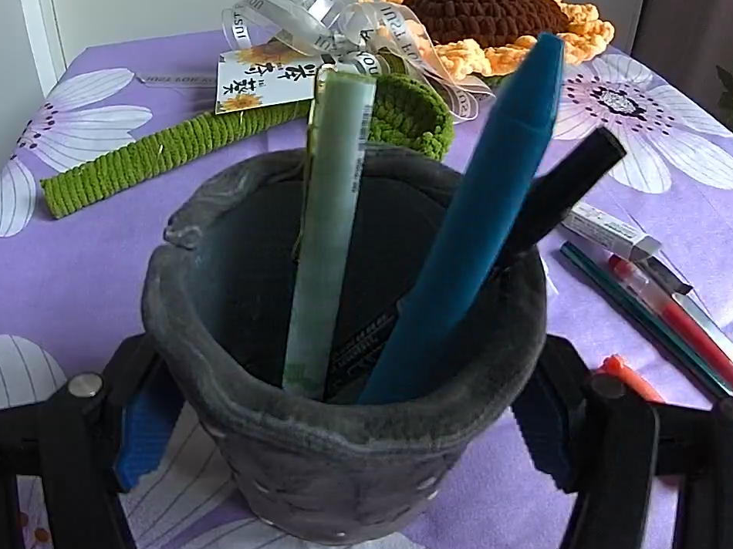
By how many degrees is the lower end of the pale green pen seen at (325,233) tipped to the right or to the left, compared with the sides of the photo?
To the left by 8°
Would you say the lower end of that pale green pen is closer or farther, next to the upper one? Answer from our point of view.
Farther
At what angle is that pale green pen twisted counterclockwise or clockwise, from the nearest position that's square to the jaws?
Clockwise by 8°
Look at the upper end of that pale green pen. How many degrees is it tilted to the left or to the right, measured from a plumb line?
To the right by 9°
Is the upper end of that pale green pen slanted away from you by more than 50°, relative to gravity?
Nope
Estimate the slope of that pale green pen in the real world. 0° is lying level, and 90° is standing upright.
63°
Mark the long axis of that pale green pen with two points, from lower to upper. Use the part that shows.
(304,398) and (348,68)
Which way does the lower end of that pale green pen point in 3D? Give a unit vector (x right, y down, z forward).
x=-0.15, y=0.92, z=0.36
